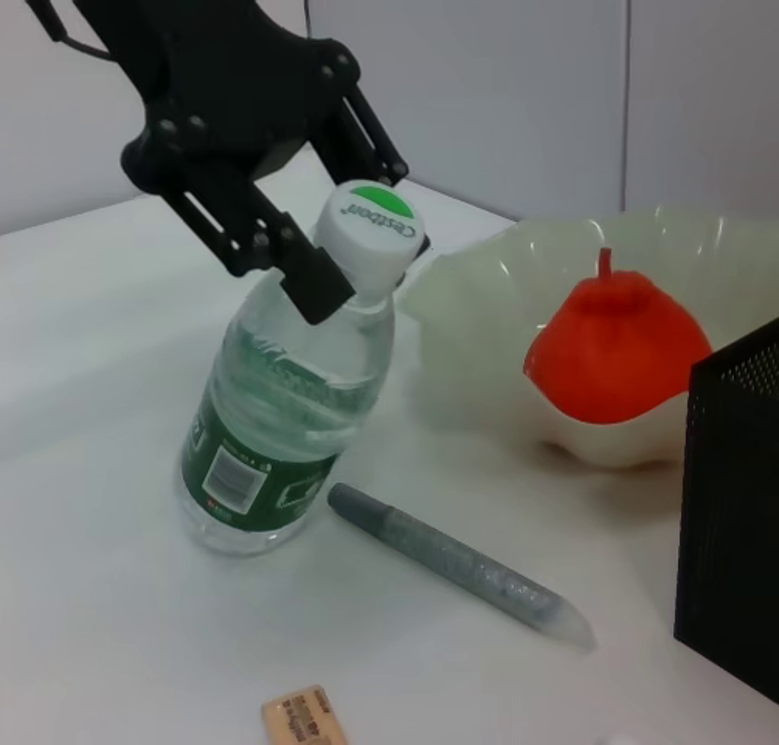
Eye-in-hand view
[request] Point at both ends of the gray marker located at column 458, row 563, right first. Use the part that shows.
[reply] column 597, row 641 and column 330, row 492
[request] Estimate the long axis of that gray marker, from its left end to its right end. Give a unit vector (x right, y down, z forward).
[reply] [0.73, 0.29, -0.62]
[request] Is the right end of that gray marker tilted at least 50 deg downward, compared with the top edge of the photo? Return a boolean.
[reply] false
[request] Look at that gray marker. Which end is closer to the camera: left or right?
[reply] the right end
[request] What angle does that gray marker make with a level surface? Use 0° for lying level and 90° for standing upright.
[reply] 1 deg
